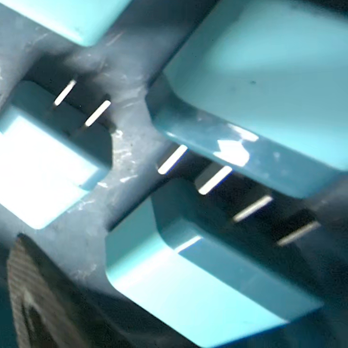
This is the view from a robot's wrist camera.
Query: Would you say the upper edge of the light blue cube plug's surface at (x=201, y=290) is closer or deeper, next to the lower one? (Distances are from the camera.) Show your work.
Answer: Normal (right, down, forward): (0.09, 0.59, -0.80)
Result: Closer
